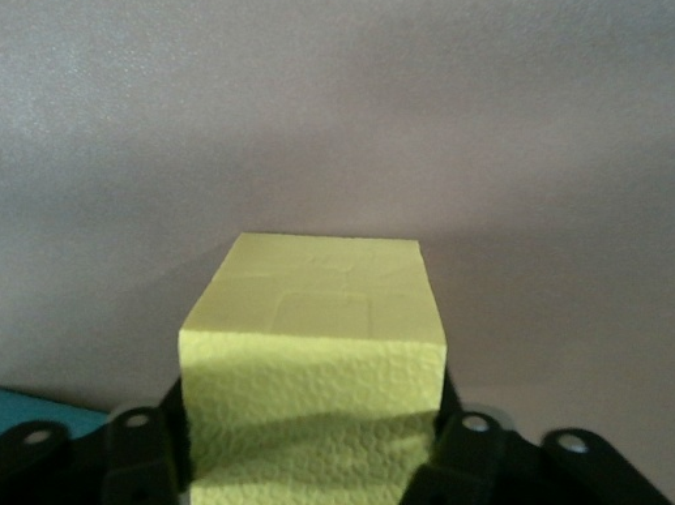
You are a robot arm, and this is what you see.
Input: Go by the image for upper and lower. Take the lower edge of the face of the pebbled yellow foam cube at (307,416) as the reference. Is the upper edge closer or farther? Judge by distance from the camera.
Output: closer
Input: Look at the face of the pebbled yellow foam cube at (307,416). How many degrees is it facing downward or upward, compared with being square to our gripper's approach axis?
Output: down by 10°
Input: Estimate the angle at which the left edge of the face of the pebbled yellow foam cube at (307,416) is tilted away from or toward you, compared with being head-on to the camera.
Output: away by 5°
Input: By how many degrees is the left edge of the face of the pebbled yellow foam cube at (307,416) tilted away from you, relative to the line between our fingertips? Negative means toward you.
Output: 0
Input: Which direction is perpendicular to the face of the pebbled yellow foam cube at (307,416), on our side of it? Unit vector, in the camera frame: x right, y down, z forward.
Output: (-0.02, 0.36, -0.93)
